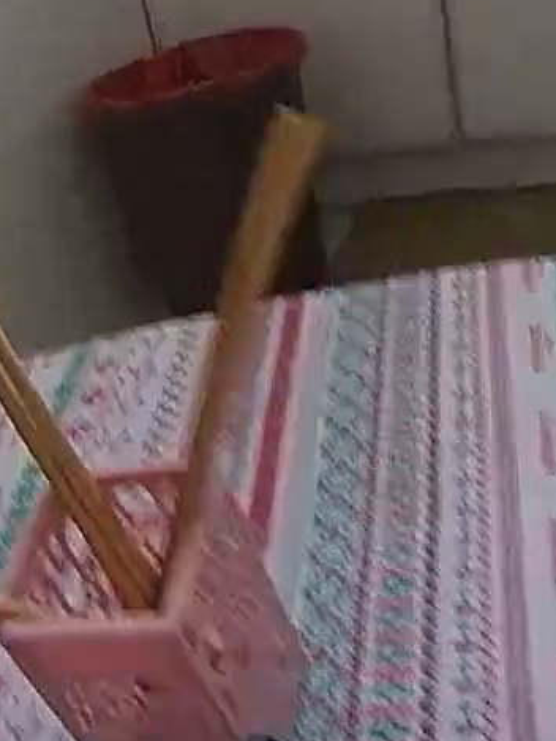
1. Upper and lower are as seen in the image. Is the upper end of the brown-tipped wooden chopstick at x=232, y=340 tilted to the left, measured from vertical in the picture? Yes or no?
No
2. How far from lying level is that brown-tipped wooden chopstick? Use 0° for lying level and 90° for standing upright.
54 degrees
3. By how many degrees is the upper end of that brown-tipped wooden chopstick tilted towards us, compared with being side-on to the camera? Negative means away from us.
15
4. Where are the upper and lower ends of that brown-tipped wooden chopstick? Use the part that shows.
x=305, y=115 and x=178, y=569
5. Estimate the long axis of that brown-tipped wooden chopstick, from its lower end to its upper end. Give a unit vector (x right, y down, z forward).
[0.27, -0.93, -0.26]
